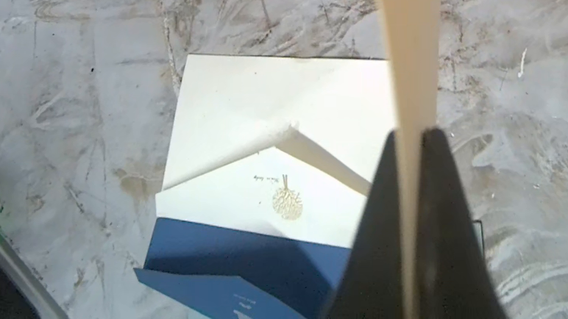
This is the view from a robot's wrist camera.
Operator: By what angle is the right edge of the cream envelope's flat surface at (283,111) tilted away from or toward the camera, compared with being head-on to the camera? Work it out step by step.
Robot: Normal (right, down, forward): [-0.54, 0.06, -0.84]
Result: 33 degrees toward the camera
